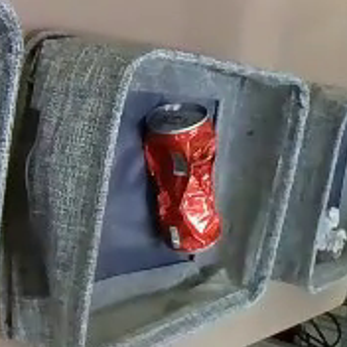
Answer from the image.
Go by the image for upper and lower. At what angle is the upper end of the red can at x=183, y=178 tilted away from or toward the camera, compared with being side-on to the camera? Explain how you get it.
Ends: upper x=174, y=104; lower x=193, y=252
Axis, lower to upper (right, down, forward): [-0.12, -0.87, -0.47]
Result: Toward by 29 degrees
